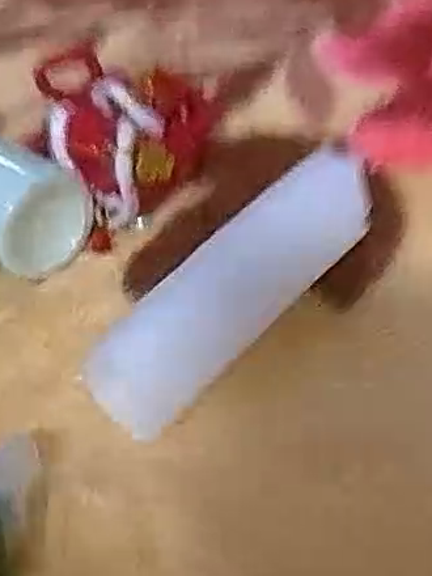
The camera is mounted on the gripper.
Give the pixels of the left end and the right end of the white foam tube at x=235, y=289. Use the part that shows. x=103, y=408 and x=365, y=171
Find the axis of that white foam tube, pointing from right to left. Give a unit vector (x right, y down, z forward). x=-0.66, y=0.58, z=-0.49
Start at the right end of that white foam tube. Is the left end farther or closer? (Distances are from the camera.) closer
